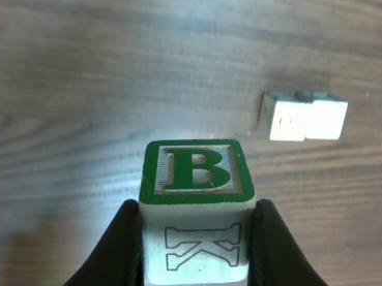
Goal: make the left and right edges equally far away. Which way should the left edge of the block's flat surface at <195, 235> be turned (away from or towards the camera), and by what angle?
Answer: turn it 5° away from the camera
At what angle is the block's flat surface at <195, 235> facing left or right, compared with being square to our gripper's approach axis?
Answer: 4° right
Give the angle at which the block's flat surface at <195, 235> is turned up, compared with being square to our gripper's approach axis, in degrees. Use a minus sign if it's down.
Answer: 4
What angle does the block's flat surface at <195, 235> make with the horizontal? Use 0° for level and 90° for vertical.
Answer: 7°
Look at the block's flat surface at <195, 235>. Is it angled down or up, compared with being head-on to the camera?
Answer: down
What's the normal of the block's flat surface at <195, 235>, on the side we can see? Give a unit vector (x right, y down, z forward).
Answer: x=0.06, y=0.48, z=-0.87
